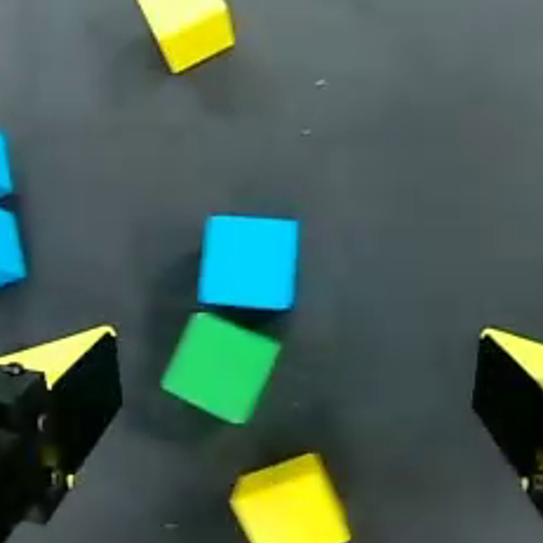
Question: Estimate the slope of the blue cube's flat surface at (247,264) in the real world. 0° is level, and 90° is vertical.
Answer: 1 degree

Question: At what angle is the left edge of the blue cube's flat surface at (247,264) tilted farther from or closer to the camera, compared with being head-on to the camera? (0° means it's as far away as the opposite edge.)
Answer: 5 degrees farther

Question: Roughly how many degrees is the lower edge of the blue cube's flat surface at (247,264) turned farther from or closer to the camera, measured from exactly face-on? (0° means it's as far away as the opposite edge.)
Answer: 6 degrees closer

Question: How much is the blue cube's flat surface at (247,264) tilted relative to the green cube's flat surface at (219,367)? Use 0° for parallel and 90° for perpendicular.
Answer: 1 degree

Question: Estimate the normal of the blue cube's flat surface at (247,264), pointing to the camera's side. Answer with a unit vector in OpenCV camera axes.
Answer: [-0.04, -0.09, -0.99]

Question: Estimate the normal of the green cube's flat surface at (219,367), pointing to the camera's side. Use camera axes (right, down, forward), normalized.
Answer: [-0.05, -0.10, -0.99]

